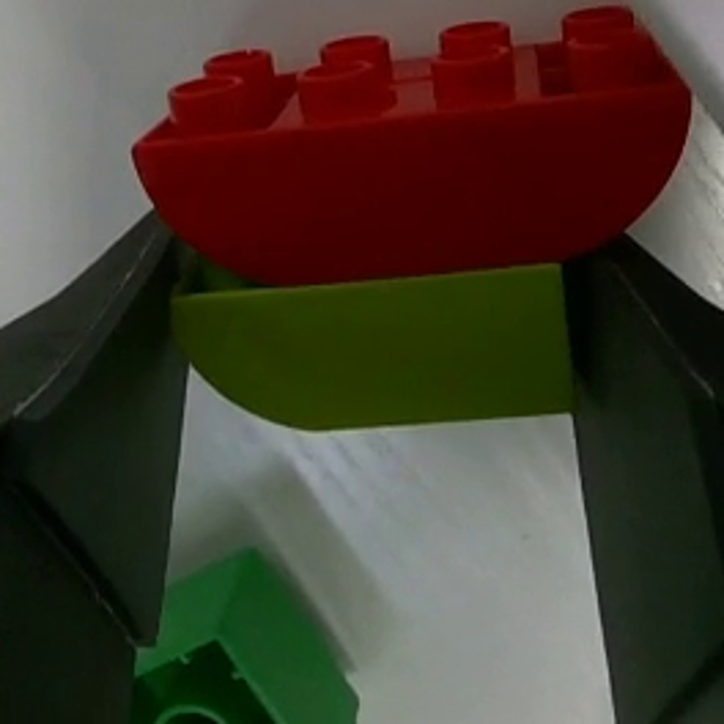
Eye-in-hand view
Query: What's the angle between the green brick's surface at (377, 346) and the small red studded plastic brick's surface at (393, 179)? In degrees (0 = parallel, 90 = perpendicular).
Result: 1°
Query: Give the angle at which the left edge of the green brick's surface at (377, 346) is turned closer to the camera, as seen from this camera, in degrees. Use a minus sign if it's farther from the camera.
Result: -7
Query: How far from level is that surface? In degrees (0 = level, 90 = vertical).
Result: 9°
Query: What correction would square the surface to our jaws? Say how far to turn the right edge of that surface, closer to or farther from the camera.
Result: turn it farther from the camera by 6°
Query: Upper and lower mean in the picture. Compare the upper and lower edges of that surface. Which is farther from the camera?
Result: the lower edge
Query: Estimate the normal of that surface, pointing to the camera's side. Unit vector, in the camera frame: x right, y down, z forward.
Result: (-0.12, 0.57, -0.81)
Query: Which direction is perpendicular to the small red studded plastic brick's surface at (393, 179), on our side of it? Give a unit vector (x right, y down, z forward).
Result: (-0.13, 0.56, -0.82)
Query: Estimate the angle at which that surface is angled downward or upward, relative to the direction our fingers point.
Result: upward by 29°
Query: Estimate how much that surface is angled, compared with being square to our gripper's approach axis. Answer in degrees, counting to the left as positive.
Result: 7
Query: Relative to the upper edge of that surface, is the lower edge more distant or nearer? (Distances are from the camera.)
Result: more distant
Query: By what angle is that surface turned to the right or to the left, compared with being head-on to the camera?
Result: to the left by 6°
